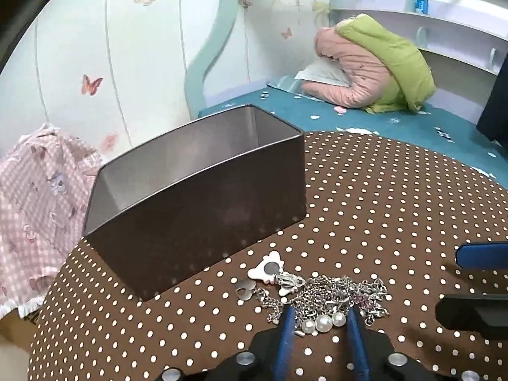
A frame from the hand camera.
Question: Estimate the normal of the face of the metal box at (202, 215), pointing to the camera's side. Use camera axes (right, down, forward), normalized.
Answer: [0.41, 0.48, -0.78]

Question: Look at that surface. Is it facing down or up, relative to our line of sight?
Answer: Down.

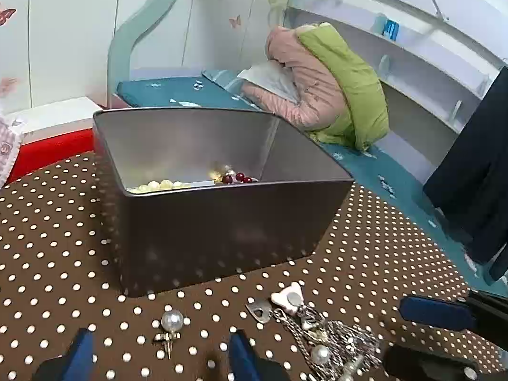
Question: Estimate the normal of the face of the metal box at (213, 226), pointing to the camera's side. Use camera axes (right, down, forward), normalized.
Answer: [0.51, 0.59, -0.63]

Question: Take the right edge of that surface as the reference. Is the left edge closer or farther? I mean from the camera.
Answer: Closer.

